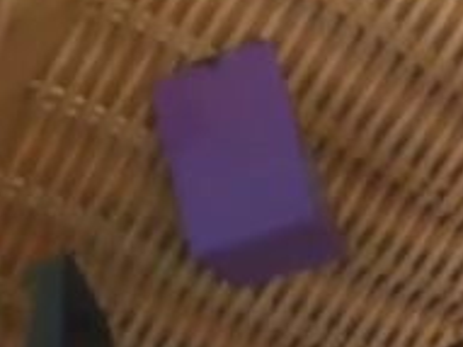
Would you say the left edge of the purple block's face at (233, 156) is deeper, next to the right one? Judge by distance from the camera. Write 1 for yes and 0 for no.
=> 1
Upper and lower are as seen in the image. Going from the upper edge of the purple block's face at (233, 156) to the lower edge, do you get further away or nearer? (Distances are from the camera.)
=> Nearer
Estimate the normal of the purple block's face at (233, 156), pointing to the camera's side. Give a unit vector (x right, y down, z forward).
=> (-0.30, -0.24, -0.92)
